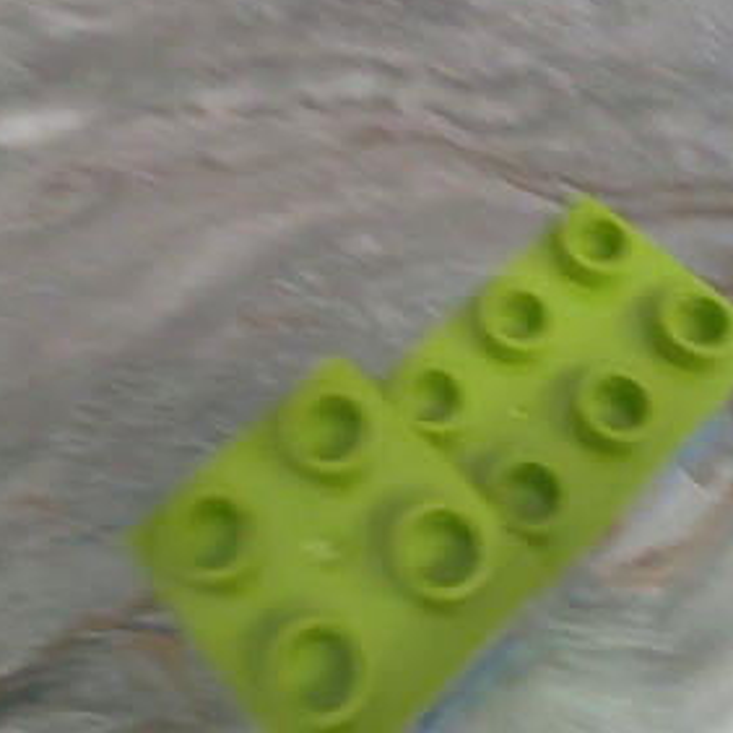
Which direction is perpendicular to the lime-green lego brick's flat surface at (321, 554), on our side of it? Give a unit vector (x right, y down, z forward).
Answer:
x=-0.01, y=-0.37, z=-0.93
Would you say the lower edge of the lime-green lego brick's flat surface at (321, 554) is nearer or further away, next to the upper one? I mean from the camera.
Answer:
Nearer
